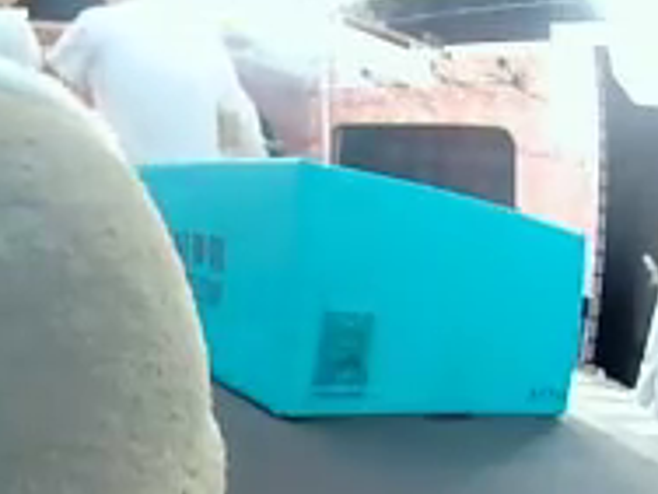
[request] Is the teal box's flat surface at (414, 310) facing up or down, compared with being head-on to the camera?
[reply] down
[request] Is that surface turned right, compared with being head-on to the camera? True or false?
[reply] true
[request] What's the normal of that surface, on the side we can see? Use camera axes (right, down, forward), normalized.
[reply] [0.62, 0.09, -0.78]
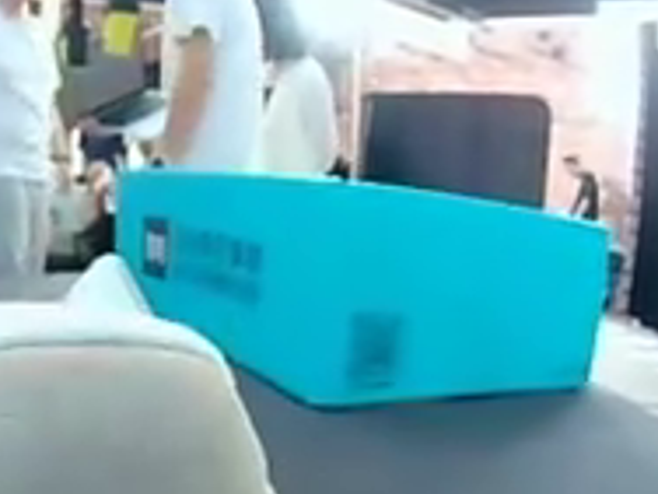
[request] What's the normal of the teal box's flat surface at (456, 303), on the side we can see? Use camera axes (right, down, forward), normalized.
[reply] [0.59, 0.13, -0.80]
